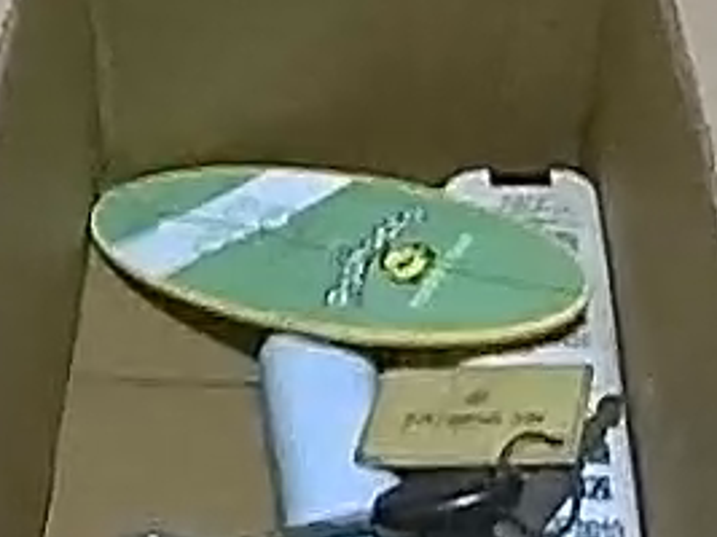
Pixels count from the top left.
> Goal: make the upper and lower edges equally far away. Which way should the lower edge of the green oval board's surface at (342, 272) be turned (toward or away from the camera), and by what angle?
turn it away from the camera by 50°
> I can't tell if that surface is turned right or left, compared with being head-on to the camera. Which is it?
left
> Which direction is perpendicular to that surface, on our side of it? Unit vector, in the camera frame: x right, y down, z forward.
x=-0.23, y=-0.75, z=-0.62
